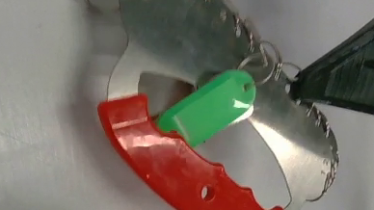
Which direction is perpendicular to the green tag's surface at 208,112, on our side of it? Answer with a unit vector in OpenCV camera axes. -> (0.34, 0.12, -0.93)
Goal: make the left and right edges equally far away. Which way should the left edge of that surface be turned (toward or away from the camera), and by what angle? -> turn it away from the camera by 23°
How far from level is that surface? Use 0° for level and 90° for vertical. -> 32°
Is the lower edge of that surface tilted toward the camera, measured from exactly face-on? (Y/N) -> N
